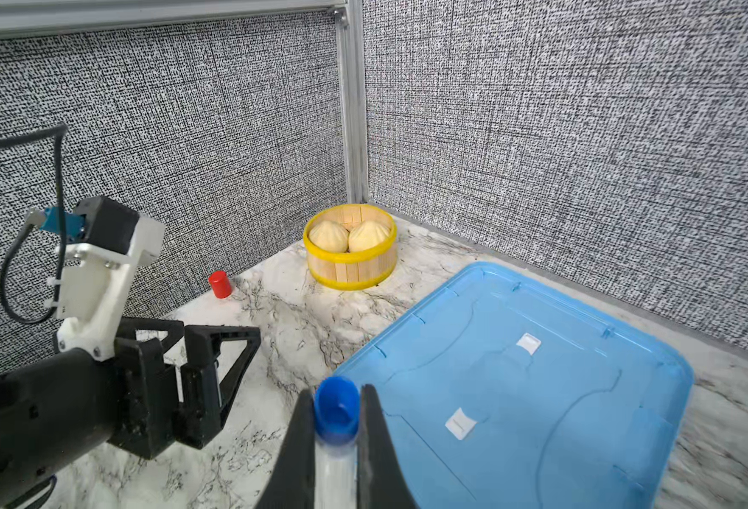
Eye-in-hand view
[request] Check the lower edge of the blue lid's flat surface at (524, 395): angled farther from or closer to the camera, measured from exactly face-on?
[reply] closer to the camera
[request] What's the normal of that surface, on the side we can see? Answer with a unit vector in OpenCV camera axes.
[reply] x=-0.03, y=-0.81, z=-0.59
